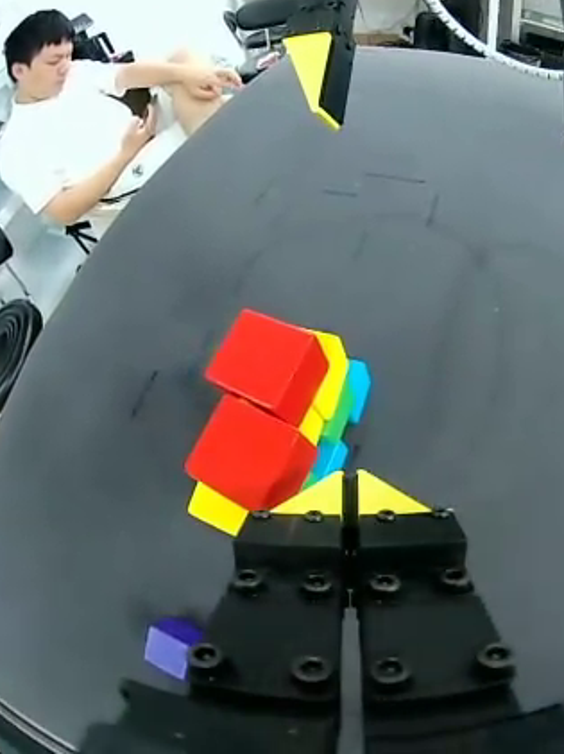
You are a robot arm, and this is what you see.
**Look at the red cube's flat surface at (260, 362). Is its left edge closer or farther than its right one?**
farther

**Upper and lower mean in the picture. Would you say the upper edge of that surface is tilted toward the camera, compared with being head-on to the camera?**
no

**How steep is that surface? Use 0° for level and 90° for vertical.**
1°

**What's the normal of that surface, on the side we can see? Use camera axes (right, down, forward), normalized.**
(-0.29, -0.36, -0.89)

